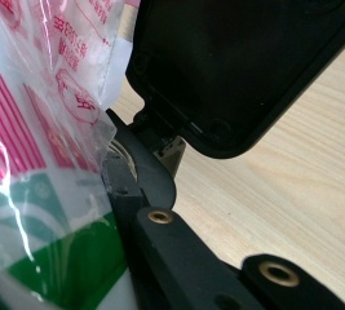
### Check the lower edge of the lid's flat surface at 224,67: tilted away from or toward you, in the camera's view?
away from me

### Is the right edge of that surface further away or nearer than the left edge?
nearer

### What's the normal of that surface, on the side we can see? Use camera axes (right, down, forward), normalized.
x=-0.70, y=0.30, z=-0.65

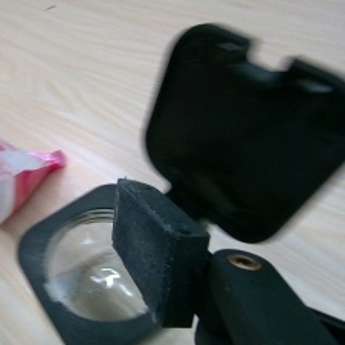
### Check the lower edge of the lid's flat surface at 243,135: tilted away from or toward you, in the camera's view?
away from me

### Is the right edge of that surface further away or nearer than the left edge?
nearer

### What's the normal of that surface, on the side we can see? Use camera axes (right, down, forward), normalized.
x=-0.69, y=0.35, z=-0.63

